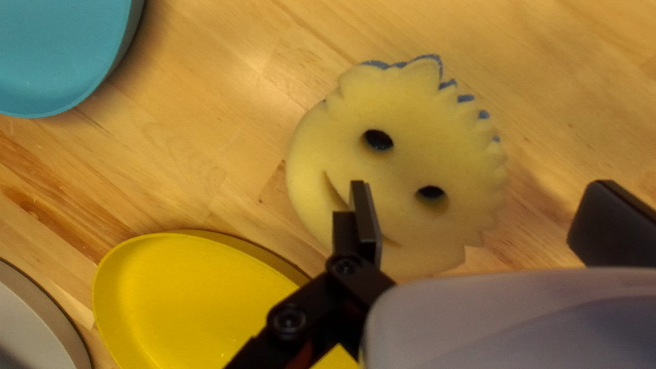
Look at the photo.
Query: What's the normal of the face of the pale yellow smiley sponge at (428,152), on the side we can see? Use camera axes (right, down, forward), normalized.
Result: [-0.31, 0.41, -0.86]
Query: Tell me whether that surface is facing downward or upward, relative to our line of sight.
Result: down
